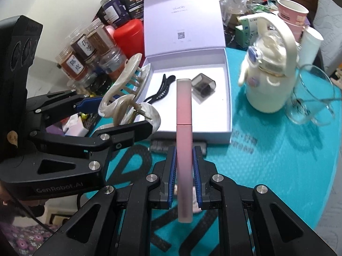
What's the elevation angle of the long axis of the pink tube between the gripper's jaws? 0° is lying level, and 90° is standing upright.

19 deg

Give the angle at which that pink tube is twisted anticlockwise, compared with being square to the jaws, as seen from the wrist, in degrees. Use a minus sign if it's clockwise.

1

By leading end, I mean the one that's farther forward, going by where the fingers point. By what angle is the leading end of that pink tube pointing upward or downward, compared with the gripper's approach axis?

66 deg up

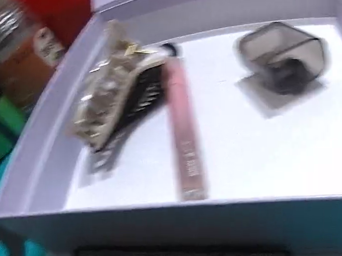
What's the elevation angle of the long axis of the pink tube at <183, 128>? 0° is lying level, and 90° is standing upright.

0 deg

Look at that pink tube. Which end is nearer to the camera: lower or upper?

lower

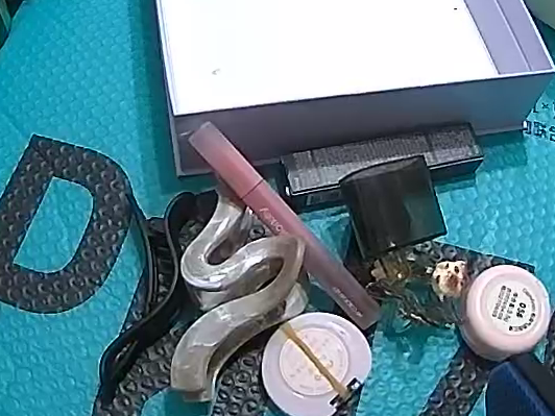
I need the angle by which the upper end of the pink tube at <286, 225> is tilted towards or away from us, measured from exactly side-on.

6 deg towards

